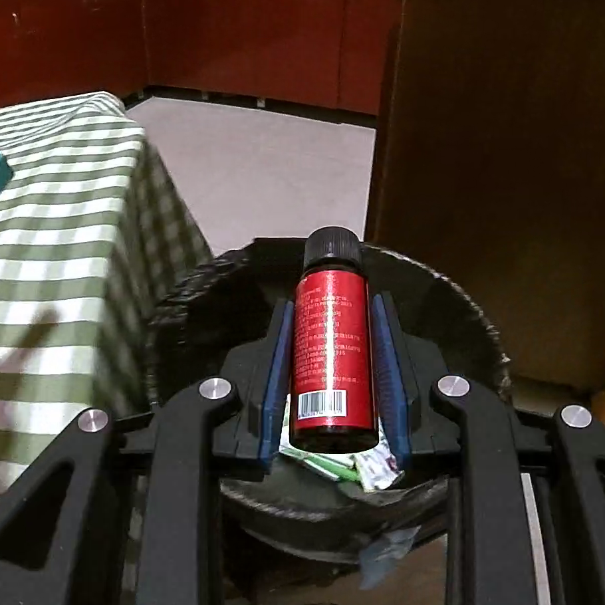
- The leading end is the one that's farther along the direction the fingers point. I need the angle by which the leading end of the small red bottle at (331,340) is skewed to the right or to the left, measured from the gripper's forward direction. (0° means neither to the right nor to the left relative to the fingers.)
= 0 deg.
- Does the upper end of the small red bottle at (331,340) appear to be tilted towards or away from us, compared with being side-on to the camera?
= Away.
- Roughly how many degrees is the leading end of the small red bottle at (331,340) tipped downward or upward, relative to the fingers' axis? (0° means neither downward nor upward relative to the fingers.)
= 27 deg up.
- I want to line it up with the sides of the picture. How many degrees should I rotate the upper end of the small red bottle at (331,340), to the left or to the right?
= 0 deg.
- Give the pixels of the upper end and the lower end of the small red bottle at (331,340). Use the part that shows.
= (332,226) and (331,453)
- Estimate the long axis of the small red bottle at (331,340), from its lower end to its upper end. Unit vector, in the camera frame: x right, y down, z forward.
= (0.05, -0.82, 0.57)
